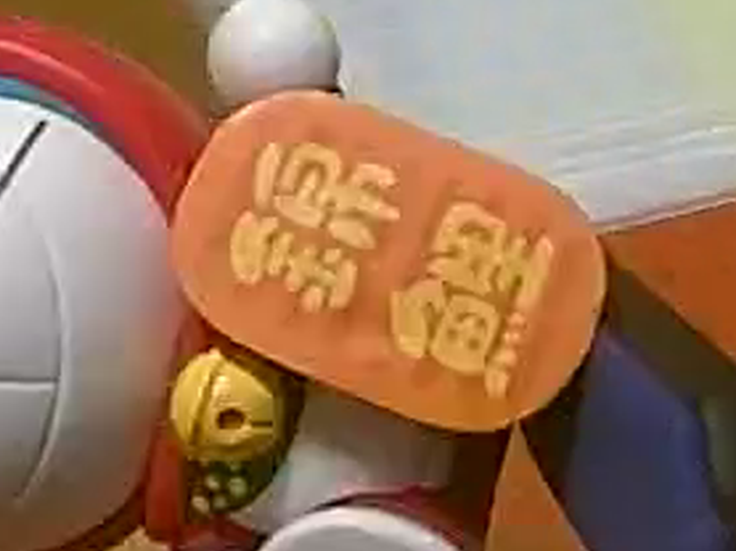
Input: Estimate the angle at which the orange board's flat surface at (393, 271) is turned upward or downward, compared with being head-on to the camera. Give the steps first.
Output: Normal (right, down, forward): (-0.06, -0.15, -0.99)
Result: up by 9 deg
